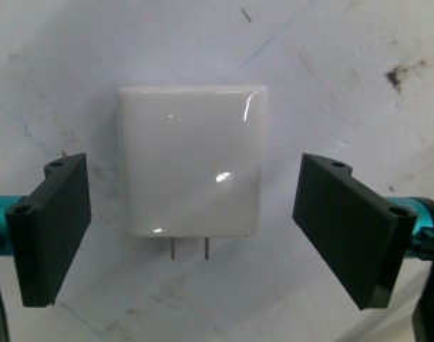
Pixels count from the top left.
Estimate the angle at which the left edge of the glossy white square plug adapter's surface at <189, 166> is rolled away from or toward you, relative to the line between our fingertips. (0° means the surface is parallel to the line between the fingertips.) away by 3°
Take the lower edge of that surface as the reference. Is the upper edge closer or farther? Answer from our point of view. closer
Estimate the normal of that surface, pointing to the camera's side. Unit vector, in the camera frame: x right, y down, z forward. [0.10, 0.25, -0.96]
